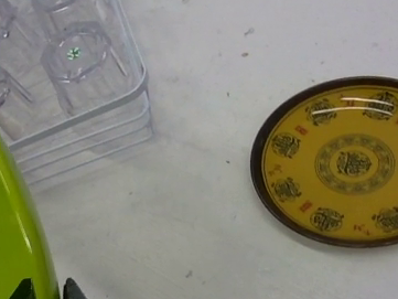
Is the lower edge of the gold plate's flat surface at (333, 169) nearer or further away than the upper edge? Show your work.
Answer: Normal (right, down, forward): (-0.15, -0.46, -0.87)
Result: nearer
